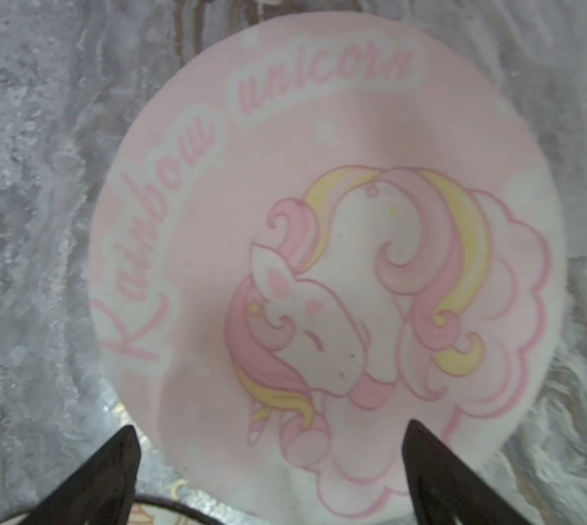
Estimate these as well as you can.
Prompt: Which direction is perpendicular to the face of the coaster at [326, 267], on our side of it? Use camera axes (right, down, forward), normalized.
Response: (0.09, -0.05, -1.00)

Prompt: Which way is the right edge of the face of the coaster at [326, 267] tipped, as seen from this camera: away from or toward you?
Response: away from me

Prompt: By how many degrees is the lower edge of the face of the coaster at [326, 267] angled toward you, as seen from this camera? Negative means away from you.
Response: 2

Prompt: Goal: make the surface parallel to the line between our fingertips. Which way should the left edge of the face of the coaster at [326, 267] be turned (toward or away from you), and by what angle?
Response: turn it 1 degree away from me

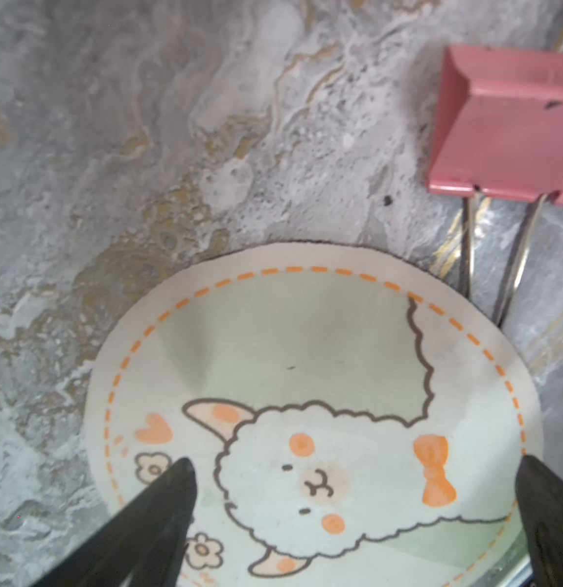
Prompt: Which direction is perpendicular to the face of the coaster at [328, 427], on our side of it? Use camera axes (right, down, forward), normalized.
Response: (-0.23, 0.35, -0.91)

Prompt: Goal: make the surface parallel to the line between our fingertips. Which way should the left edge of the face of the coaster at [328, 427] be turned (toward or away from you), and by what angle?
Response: 0 degrees

